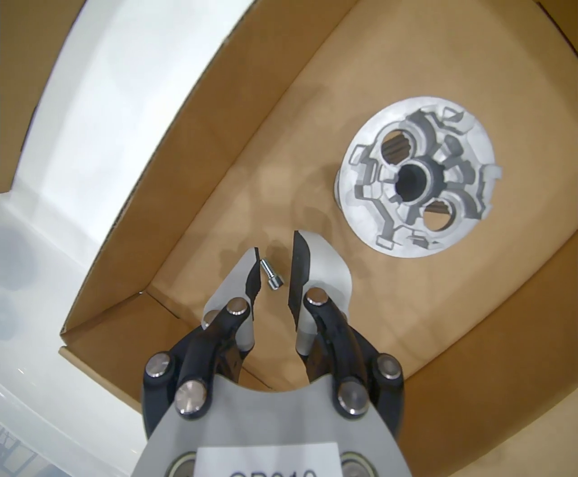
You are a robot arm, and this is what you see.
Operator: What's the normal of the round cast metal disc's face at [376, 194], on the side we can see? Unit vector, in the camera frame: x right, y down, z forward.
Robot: (-0.05, 0.26, -0.96)
